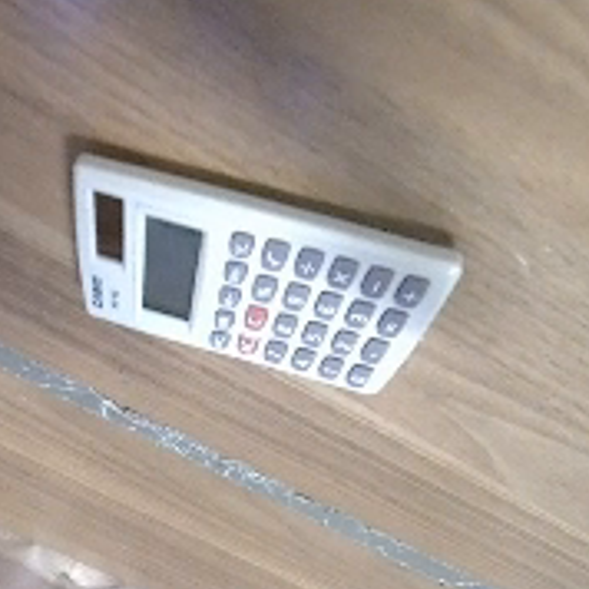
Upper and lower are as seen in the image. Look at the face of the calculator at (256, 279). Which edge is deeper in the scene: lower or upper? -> the lower edge
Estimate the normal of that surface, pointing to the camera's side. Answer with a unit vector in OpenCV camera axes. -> x=-0.19, y=0.76, z=-0.62
